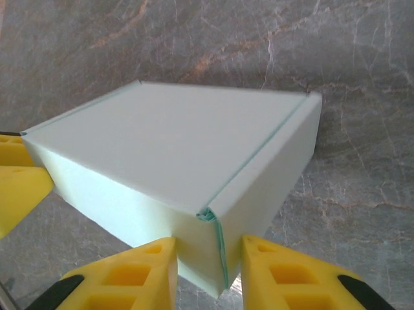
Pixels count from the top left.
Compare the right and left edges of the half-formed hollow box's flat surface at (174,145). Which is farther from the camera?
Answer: left
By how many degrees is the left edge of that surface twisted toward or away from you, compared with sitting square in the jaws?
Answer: 9° away
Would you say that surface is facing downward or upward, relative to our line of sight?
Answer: up
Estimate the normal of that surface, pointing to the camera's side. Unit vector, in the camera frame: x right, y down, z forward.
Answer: x=-0.17, y=-0.81, z=-0.56
